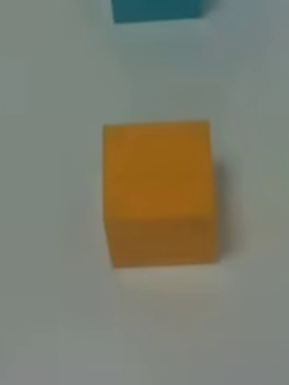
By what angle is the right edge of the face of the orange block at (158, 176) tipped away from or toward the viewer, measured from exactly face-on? 2° toward
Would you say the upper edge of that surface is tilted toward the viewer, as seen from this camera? Nope
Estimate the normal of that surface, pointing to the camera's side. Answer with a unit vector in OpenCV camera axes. [-0.05, -0.48, -0.88]
